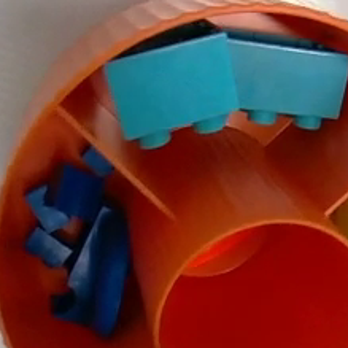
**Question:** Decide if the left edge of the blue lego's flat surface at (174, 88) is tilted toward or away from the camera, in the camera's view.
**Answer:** Toward the camera.

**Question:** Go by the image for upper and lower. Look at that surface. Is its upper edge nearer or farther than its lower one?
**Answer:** Nearer.

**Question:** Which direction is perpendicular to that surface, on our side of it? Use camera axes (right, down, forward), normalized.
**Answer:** x=0.18, y=0.30, z=-0.94

